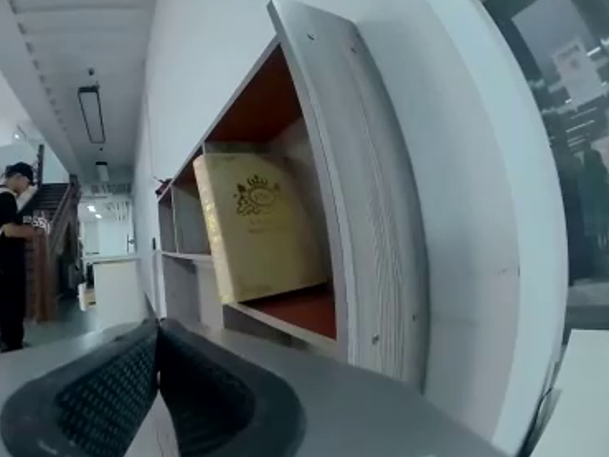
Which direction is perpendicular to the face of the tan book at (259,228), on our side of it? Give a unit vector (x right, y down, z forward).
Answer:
x=0.57, y=-0.29, z=-0.77
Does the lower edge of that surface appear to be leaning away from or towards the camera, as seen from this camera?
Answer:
towards
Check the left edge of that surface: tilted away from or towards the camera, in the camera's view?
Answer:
towards
